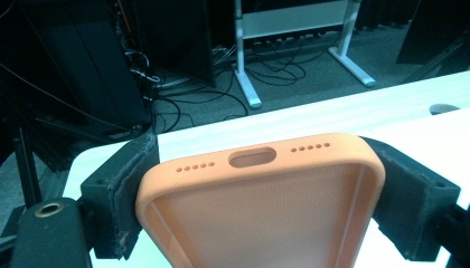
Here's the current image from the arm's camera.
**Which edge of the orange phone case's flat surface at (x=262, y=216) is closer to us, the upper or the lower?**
Upper

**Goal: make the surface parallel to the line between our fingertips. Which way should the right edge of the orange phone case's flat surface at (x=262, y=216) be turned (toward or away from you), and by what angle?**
Turn it 3° toward me

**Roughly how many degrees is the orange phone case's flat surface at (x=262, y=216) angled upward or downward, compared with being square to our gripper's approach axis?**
19° down

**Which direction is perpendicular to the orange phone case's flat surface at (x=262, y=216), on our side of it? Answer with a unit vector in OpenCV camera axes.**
(0.06, 0.59, -0.80)

